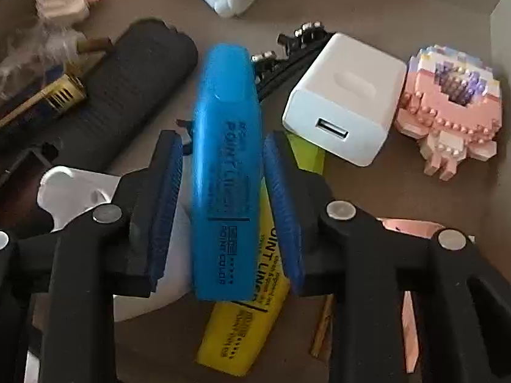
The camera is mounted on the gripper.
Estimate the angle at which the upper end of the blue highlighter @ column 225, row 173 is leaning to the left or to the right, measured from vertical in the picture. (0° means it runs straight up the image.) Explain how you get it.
Ends: upper column 226, row 44; lower column 224, row 301
Result: 1° to the right
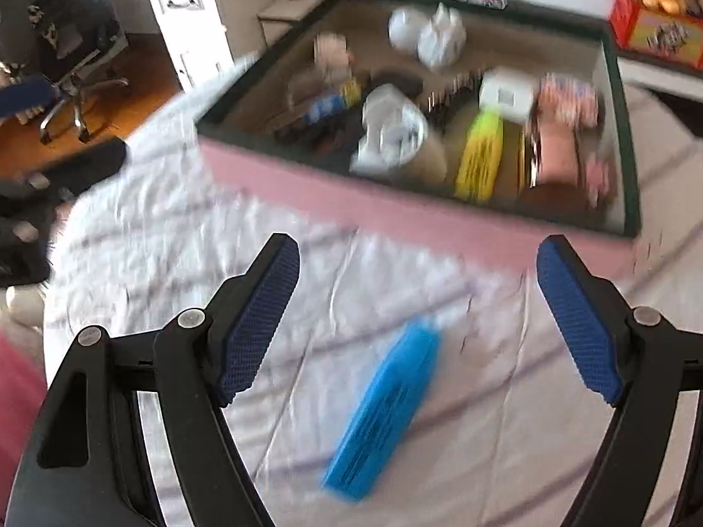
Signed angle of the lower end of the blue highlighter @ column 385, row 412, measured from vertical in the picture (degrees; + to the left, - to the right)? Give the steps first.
Ends: lower column 337, row 493; upper column 429, row 327
Result: 29
